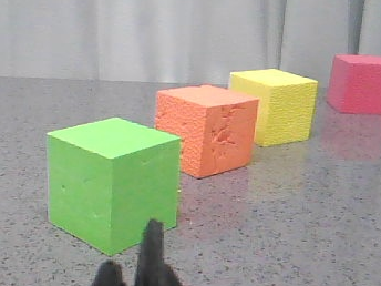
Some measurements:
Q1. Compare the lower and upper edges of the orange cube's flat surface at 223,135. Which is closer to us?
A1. Upper

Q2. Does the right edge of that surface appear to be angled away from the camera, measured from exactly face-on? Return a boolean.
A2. True

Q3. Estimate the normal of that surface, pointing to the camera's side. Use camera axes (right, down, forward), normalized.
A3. x=0.66, y=0.29, z=-0.69

